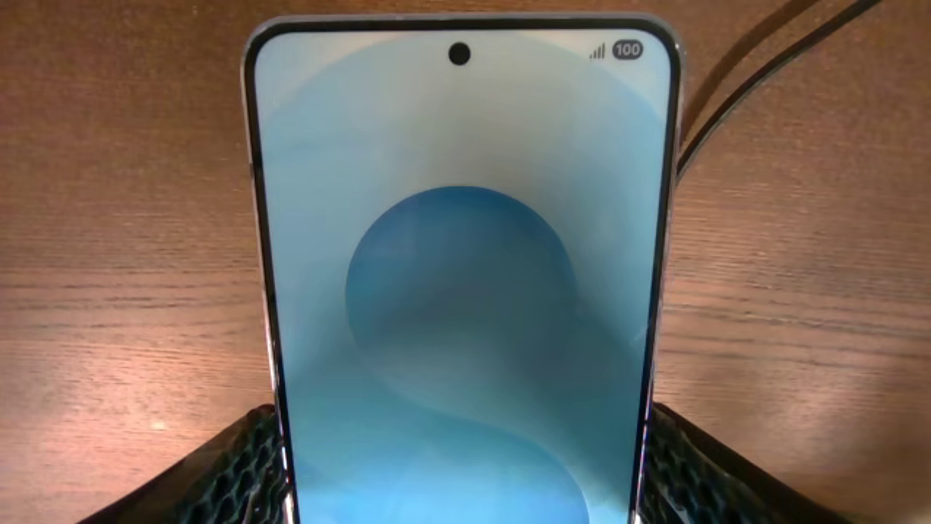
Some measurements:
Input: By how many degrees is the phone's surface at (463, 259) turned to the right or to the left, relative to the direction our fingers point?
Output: right by 1 degree
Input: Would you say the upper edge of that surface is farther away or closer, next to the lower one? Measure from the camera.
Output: closer
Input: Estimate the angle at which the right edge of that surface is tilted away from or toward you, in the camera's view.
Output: 0 degrees
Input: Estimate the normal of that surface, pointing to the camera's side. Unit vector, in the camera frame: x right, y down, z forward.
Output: (0.01, 0.24, -0.97)
